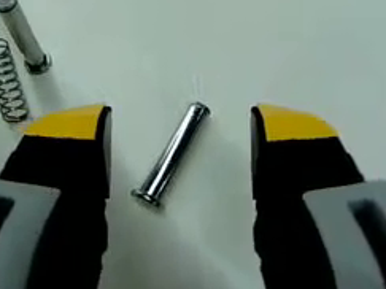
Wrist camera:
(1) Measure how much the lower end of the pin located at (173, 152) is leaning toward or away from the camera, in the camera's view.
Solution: 18 deg toward the camera
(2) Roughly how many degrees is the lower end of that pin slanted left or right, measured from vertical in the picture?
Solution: 30 deg left
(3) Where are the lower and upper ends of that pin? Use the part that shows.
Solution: (144, 201) and (201, 102)
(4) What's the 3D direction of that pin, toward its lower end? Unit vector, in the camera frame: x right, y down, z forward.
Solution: [-0.42, 0.84, -0.34]
